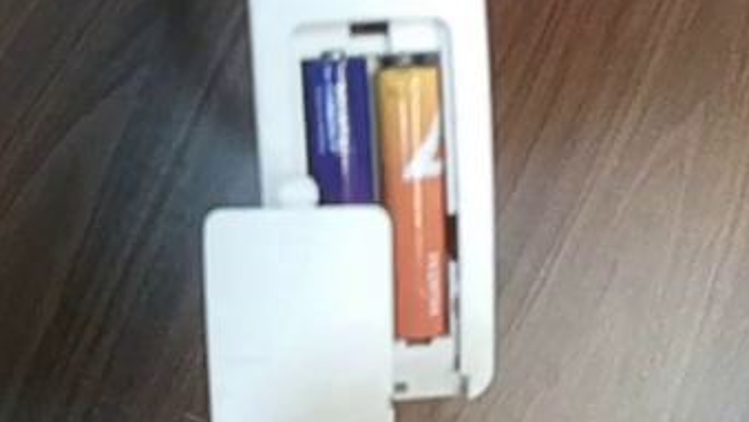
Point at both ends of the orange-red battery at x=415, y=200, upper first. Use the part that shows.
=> x=401, y=60 and x=426, y=340
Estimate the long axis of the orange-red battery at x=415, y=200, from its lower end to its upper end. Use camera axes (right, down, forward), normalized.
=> [-0.09, -0.98, -0.19]
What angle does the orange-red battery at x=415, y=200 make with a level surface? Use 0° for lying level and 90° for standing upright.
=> 20 deg
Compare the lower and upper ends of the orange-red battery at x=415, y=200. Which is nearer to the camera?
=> upper
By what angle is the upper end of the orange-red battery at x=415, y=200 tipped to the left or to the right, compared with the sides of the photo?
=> left by 5 deg
